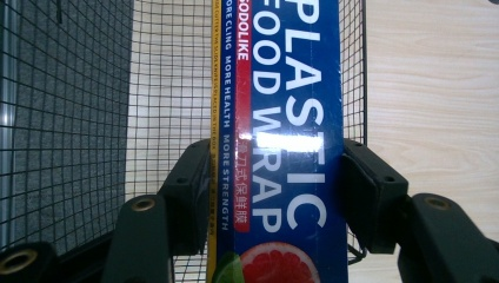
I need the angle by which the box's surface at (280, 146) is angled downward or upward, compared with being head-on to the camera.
7 deg up
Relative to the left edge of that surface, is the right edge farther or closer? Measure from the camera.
farther
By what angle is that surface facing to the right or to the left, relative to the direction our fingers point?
13 deg right
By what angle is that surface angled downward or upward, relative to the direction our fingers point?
26 deg up
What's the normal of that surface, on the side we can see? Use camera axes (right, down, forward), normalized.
x=0.20, y=-0.14, z=-0.97
